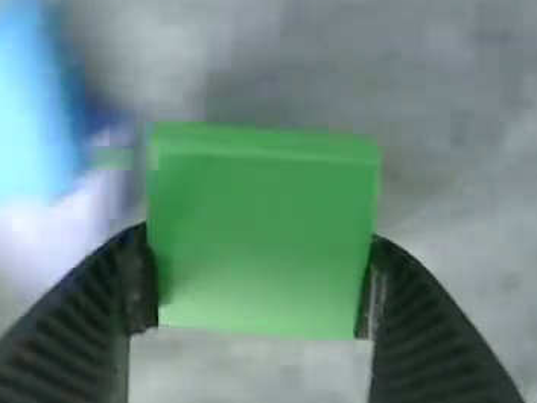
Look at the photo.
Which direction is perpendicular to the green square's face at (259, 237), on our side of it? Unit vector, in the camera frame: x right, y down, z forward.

x=-0.10, y=0.42, z=-0.90

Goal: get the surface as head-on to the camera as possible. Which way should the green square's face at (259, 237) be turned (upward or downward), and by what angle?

Turn it 28° upward

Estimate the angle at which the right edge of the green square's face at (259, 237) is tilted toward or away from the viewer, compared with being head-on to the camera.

8° toward the viewer

